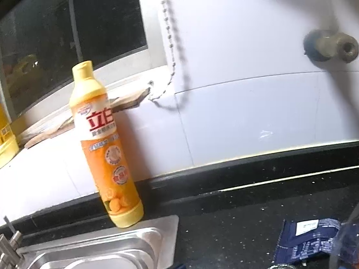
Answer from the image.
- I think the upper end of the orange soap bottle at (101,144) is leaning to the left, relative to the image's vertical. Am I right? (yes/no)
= Yes.
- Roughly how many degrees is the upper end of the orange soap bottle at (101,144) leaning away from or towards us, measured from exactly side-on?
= Towards by 6 degrees.
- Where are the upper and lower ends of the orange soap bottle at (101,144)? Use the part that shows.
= (82,62) and (132,224)
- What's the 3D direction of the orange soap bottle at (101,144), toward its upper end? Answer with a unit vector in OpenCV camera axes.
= x=-0.25, y=-0.95, z=-0.17
